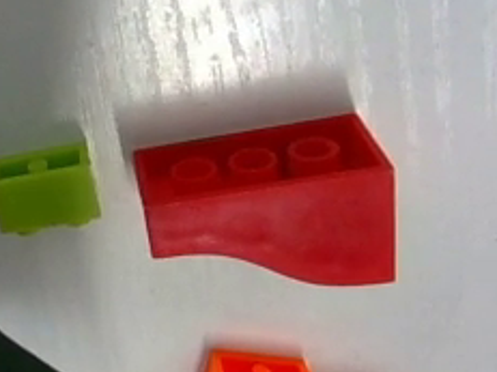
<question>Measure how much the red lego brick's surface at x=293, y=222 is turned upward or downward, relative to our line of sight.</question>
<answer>33 deg down</answer>
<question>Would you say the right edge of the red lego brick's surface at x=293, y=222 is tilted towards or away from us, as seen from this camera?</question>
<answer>away</answer>
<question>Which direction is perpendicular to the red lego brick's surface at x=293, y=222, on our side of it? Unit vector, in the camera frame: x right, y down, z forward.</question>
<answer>x=0.20, y=0.50, z=-0.84</answer>
